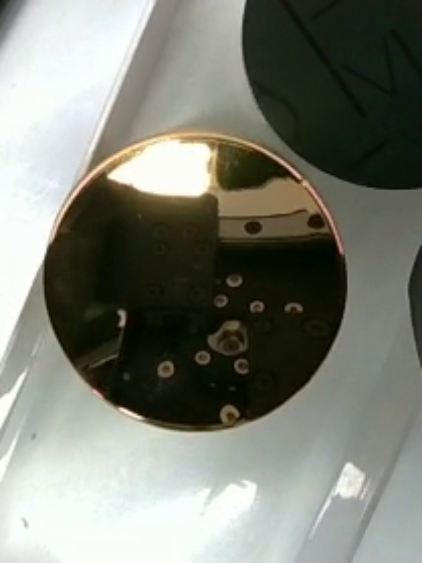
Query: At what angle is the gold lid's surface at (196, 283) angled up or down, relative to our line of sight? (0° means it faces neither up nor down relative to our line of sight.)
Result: Down by 13°.
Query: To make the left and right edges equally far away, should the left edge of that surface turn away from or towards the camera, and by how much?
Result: Turn it towards the camera by 5°.
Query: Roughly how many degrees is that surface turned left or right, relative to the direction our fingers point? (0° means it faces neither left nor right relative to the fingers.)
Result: Left by 6°.
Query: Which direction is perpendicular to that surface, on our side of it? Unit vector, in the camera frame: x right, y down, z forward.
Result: (-0.07, 0.22, -0.97)
